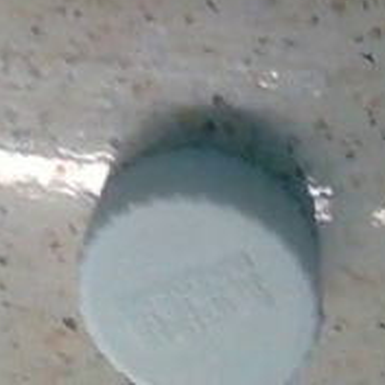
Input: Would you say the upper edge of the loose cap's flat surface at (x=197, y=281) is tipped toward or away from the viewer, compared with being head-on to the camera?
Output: toward
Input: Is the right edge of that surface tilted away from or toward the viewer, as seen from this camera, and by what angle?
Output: toward by 7 degrees
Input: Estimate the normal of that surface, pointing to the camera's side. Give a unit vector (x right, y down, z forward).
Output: [-0.10, 0.42, -0.90]
